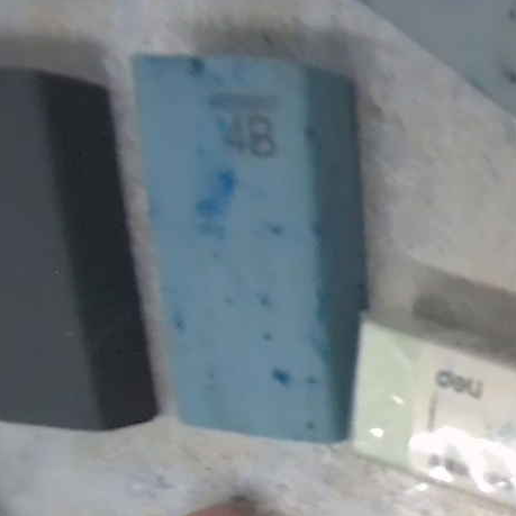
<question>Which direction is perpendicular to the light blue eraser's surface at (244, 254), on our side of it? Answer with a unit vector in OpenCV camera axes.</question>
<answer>[-0.65, 0.06, -0.76]</answer>
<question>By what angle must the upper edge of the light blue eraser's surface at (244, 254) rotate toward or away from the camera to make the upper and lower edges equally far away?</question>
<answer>Turn it 5 deg away from the camera.</answer>
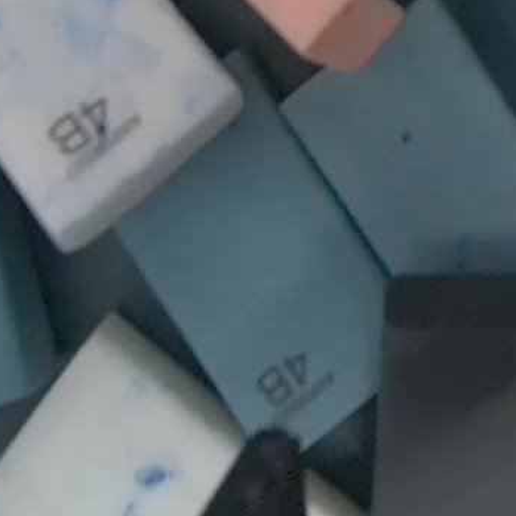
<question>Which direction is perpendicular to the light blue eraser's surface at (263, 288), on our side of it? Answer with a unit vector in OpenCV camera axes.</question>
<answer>[-0.13, 0.26, -0.96]</answer>
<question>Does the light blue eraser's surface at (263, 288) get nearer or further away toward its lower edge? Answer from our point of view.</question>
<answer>Further away.</answer>
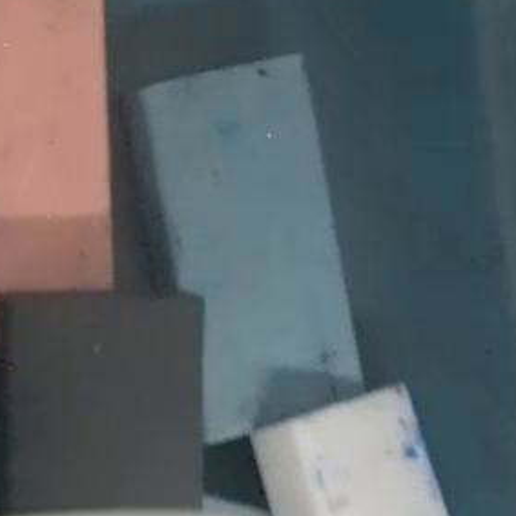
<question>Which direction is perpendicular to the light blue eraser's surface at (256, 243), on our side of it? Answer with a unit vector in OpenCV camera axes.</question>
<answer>[0.44, 0.07, -0.89]</answer>
